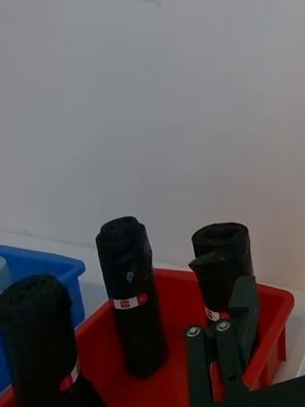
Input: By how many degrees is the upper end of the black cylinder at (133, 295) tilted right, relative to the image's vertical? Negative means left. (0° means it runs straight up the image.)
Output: -12
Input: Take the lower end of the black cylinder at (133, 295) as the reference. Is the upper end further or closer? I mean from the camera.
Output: Closer
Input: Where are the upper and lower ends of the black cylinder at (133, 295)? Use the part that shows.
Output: (117, 218) and (151, 376)
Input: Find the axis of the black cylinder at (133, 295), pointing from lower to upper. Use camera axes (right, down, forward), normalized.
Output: [-0.16, -0.89, -0.43]
